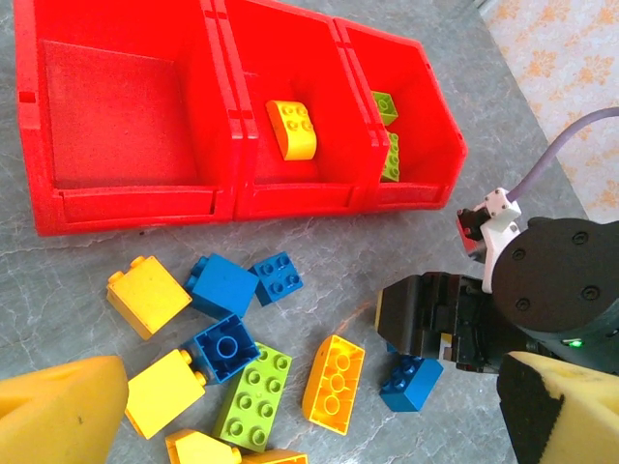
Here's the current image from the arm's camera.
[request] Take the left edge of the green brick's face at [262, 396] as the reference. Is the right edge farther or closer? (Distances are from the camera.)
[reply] farther
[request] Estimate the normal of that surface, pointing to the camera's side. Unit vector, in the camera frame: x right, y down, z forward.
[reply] (0.49, -0.38, -0.79)
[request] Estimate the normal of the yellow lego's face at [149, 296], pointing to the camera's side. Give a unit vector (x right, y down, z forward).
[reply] (0.48, -0.37, -0.80)
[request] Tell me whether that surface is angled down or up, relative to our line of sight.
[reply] up
